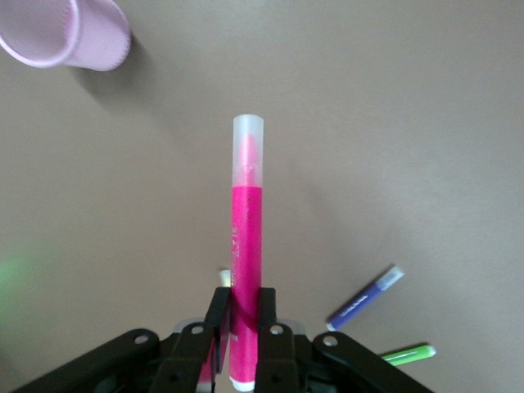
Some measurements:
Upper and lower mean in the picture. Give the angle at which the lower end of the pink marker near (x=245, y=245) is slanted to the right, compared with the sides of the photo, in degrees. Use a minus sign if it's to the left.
-1
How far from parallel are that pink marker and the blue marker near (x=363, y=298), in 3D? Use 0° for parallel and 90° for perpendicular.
50 degrees
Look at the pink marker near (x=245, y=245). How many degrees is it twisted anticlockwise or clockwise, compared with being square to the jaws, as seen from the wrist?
clockwise by 1 degree
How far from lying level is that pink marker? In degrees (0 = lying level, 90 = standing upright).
26 degrees
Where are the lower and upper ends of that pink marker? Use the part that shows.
(x=244, y=391) and (x=247, y=114)
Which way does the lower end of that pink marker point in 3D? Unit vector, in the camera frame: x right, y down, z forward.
x=-0.01, y=0.99, z=-0.15
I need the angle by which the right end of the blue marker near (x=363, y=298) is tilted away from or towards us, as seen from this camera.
towards us by 17 degrees
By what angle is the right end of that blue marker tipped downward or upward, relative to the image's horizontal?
upward by 38 degrees
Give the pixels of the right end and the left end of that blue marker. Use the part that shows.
(x=400, y=269) and (x=327, y=327)
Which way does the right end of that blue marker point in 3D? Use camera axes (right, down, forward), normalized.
x=0.66, y=-0.69, z=-0.30
